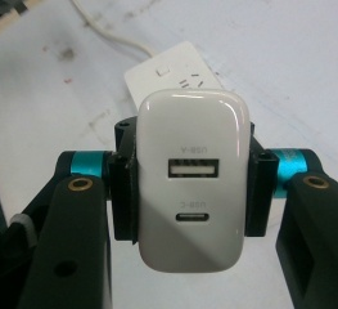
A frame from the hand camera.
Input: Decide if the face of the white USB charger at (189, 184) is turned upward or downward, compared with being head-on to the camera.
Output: Downward.
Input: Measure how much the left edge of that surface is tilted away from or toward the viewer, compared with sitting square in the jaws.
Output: Away from the viewer by 3 degrees.
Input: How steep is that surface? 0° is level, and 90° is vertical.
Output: 38 degrees.
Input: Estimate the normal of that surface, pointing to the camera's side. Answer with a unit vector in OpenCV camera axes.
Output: [-0.01, 0.15, -0.99]
